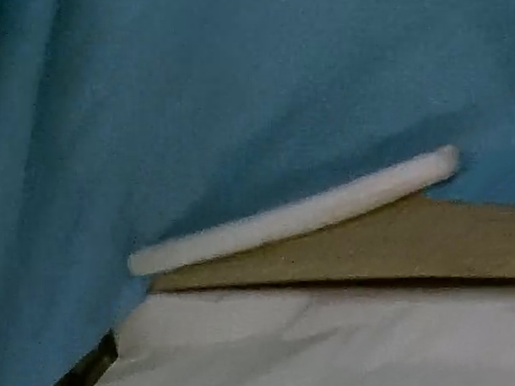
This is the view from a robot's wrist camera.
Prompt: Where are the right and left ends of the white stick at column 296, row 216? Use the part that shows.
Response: column 464, row 168 and column 132, row 277

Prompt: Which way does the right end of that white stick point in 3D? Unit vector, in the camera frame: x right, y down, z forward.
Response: [0.83, -0.31, -0.45]

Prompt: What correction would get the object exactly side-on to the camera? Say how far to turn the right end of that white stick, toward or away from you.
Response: Turn it 27° away from me.

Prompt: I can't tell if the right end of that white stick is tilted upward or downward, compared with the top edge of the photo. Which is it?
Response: Upward.

